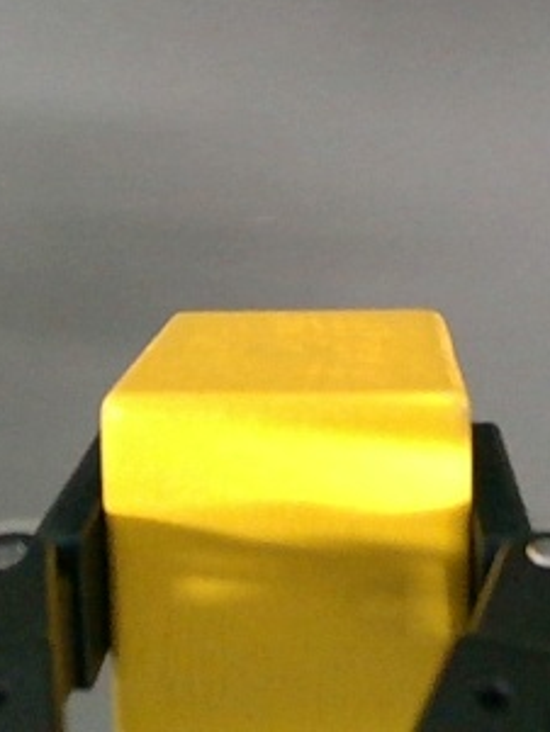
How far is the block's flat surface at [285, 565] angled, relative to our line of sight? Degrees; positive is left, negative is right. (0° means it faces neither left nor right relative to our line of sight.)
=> 4
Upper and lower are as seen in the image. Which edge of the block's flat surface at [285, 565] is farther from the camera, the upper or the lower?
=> lower
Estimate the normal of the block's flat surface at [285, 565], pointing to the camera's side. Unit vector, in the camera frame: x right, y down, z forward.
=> (-0.07, 0.22, -0.97)
